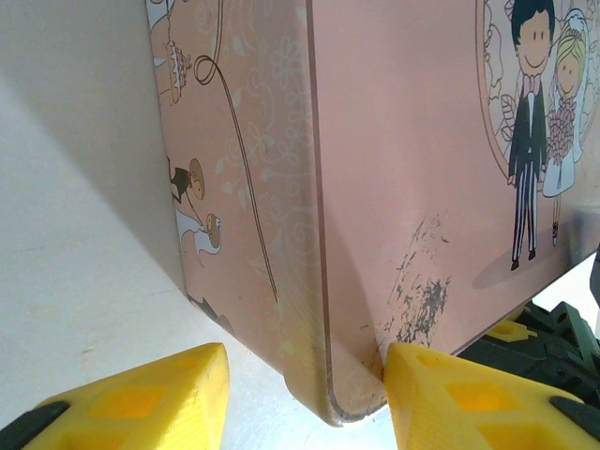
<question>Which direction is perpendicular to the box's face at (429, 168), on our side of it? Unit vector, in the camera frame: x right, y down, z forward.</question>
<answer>x=0.61, y=0.13, z=-0.78</answer>
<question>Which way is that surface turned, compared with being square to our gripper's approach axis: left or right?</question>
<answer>Right</answer>
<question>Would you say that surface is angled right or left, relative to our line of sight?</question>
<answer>Right</answer>
